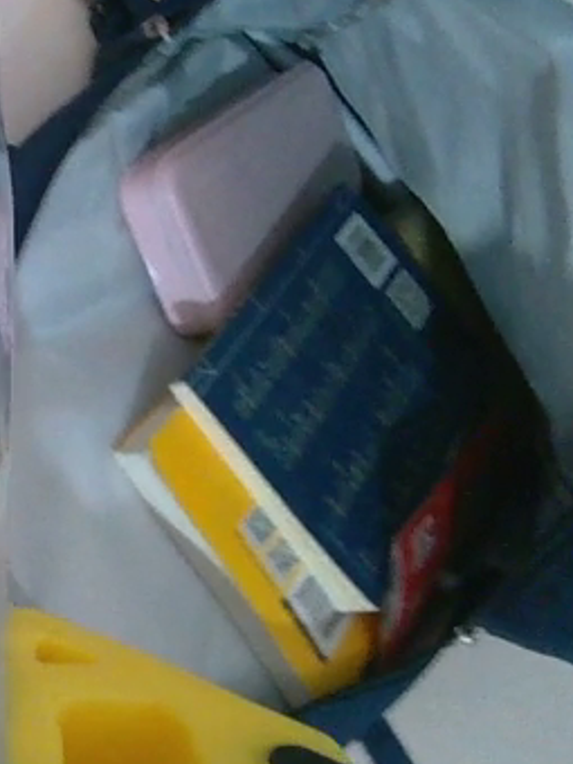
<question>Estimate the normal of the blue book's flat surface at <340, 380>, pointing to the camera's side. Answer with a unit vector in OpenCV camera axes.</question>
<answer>x=0.68, y=-0.28, z=-0.68</answer>
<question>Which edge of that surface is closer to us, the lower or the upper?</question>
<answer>Lower.</answer>
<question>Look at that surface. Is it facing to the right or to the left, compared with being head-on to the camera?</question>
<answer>Right.</answer>
